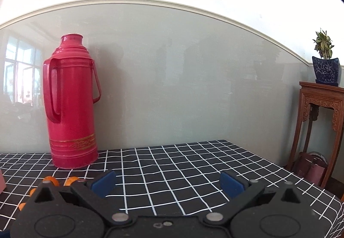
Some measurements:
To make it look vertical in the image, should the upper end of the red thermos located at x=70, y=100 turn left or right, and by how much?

Turn it right by 1 deg.

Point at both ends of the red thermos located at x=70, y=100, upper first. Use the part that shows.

x=74, y=33 and x=77, y=168

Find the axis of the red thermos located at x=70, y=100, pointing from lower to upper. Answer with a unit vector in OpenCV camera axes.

(0.05, -0.98, -0.17)

